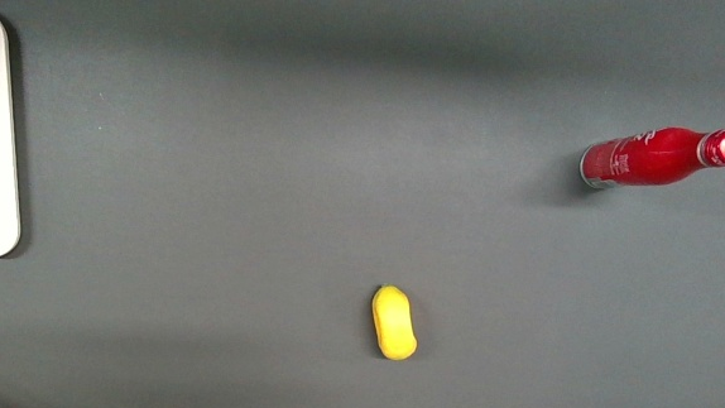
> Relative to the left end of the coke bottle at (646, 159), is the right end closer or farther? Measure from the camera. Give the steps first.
Ends: right (724, 145); left (580, 171)
Axis, left to right (right, down, forward): [0.19, -0.04, -0.98]
Result: Closer.
